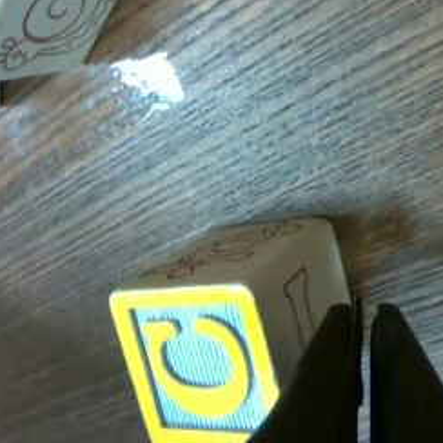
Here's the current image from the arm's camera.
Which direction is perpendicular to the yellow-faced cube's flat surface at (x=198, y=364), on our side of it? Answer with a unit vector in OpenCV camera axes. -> (-0.56, 0.30, -0.77)
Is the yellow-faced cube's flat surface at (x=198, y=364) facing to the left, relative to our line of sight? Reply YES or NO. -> YES
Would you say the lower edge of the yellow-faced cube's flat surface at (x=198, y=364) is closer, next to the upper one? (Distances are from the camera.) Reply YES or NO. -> NO
